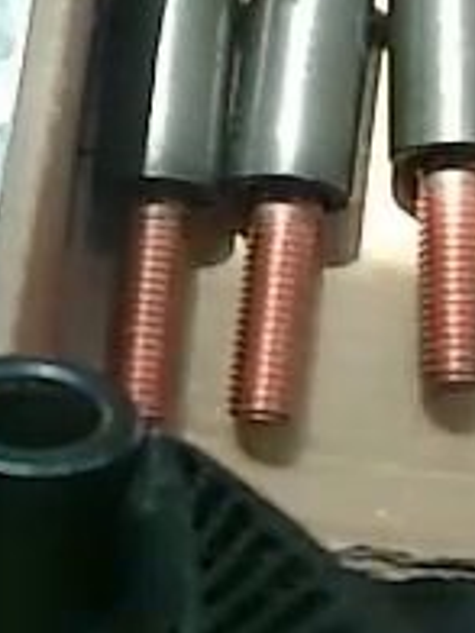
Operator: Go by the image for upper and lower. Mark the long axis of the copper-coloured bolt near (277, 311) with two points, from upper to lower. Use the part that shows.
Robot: (291, 198) and (263, 425)
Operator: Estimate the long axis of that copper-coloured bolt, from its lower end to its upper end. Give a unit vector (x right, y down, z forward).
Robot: x=0.13, y=-0.98, z=0.13
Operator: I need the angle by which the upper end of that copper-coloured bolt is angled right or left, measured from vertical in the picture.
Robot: 7° right
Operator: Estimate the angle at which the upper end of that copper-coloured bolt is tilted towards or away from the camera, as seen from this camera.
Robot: 8° away
